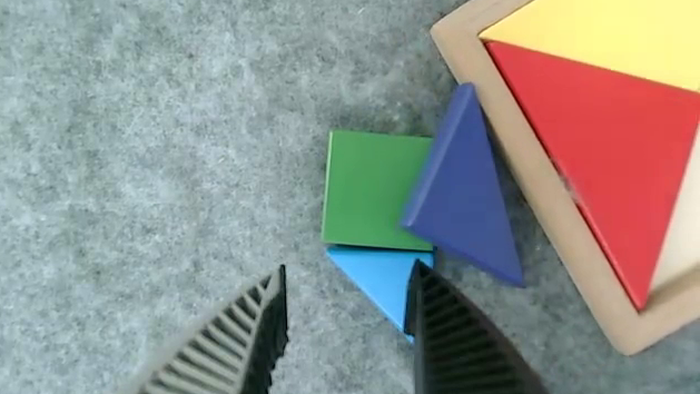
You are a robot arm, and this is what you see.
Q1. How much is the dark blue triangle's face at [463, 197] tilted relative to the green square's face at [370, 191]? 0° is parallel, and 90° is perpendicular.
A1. 13 deg

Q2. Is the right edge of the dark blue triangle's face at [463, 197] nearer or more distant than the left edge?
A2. more distant

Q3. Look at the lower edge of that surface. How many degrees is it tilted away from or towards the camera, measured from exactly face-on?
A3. towards by 3 deg

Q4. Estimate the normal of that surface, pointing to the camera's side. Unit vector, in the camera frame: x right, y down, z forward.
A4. (0.29, -0.05, -0.95)

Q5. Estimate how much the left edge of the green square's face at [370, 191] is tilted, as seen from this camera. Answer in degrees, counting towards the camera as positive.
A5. 7

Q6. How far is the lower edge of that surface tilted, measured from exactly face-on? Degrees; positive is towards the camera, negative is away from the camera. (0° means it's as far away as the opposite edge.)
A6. 7

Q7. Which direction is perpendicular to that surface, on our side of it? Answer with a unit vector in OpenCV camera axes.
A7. (0.08, -0.10, -0.99)

